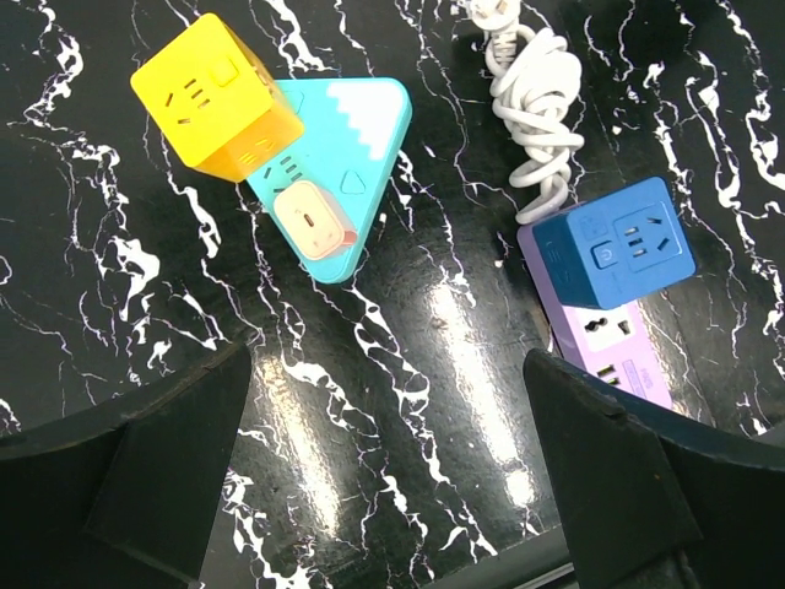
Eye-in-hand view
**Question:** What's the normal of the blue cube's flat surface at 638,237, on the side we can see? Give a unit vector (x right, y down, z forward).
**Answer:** (0.02, 0.02, -1.00)

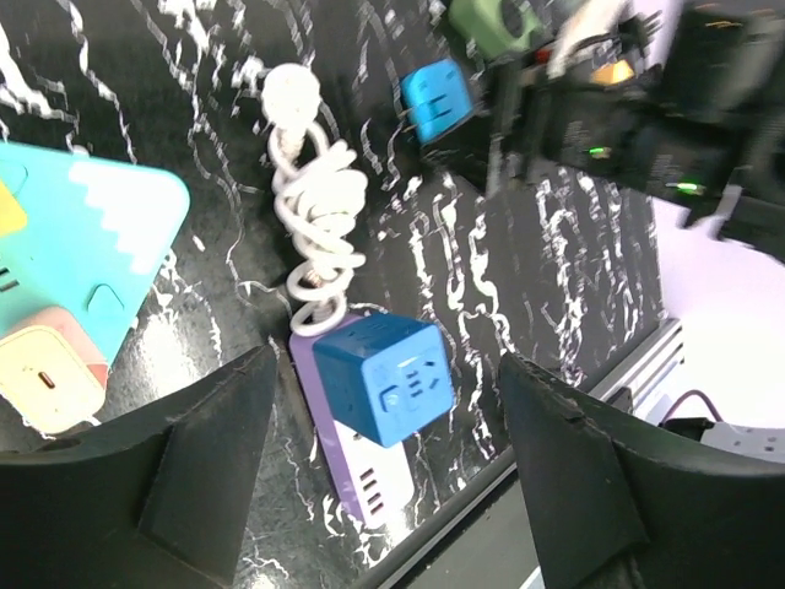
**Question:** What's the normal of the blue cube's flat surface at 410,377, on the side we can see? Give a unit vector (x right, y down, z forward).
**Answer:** (0.59, 0.09, -0.80)

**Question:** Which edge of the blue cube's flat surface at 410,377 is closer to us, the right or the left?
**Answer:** The left edge

